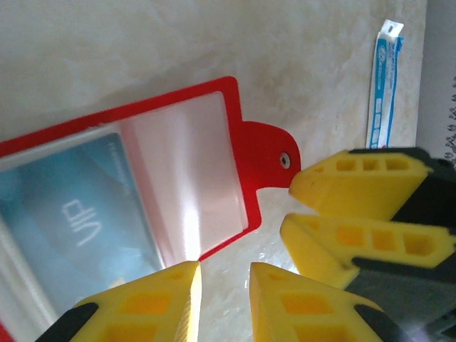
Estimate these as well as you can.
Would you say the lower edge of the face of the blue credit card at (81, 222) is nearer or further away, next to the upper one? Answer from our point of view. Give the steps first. Normal (right, down, forward): x=0.69, y=0.17, z=-0.70
Result: further away
